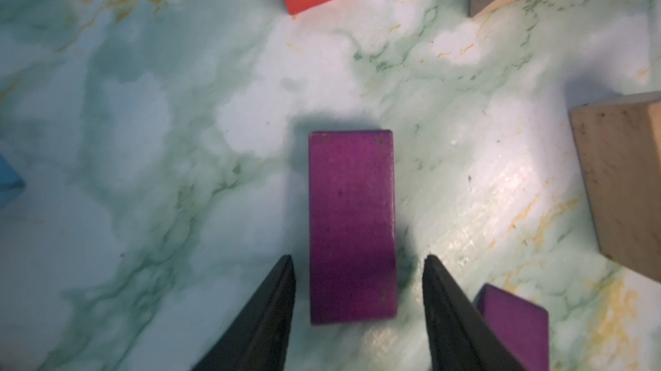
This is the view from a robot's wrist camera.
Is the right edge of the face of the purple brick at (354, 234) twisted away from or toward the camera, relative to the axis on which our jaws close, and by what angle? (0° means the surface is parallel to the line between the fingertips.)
5 degrees away
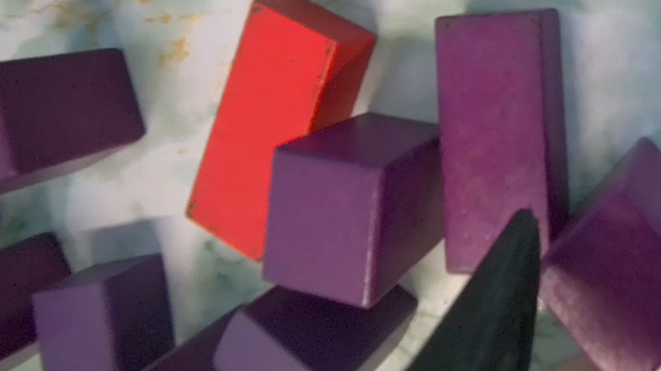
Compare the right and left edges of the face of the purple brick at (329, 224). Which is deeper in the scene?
left
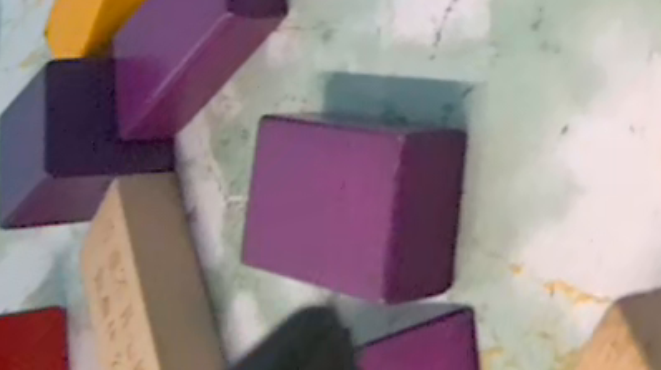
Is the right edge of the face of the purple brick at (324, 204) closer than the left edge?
yes
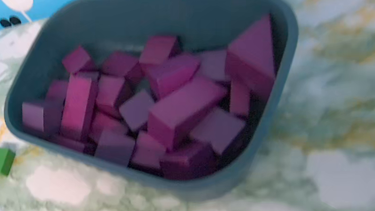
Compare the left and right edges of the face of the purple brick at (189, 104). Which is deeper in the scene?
right
